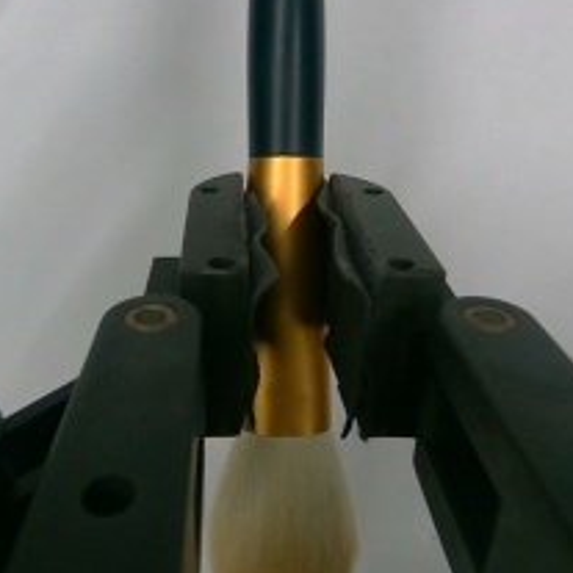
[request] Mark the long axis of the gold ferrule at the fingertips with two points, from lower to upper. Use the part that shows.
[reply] (292, 436) and (295, 156)
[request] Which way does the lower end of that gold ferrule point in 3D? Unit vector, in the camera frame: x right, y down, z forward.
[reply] x=-0.01, y=1.00, z=0.09
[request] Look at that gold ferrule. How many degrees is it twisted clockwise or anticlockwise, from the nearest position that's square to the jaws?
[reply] 1° clockwise
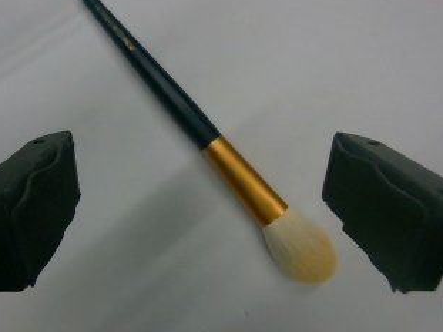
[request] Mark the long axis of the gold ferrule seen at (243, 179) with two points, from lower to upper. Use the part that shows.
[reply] (276, 217) and (211, 142)
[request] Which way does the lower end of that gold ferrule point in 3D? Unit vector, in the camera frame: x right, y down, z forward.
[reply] x=0.65, y=0.76, z=0.01
